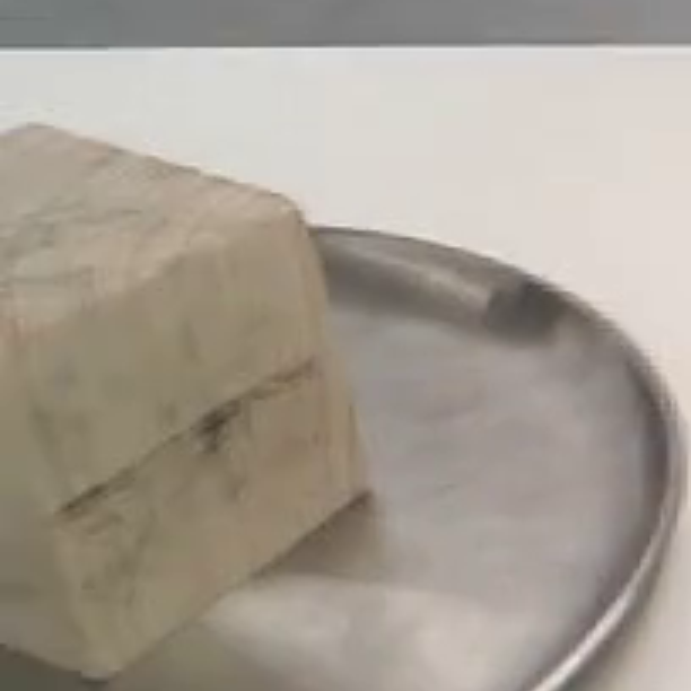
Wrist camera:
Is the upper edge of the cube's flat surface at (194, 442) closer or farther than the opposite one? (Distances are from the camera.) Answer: closer
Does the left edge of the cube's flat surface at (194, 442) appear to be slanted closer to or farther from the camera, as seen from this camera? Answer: closer to the camera
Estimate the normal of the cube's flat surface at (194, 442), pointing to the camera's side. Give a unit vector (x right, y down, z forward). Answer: (0.70, 0.25, -0.67)
